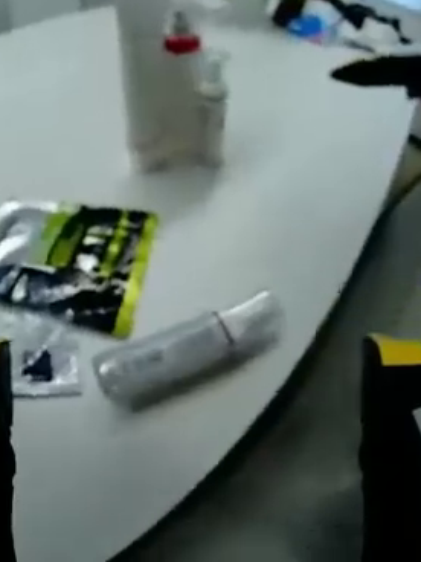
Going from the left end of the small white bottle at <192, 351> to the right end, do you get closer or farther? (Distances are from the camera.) farther
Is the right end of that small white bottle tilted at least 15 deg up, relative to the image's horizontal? yes
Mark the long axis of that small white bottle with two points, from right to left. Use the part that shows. <280, 307> and <100, 385>
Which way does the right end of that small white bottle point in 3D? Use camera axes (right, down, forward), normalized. (0.87, -0.35, 0.36)
